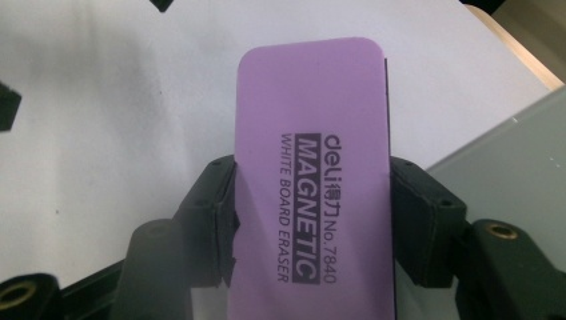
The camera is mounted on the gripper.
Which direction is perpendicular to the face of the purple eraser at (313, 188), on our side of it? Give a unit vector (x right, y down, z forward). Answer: [-0.19, -0.16, -0.97]
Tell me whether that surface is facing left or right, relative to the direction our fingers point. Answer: Left
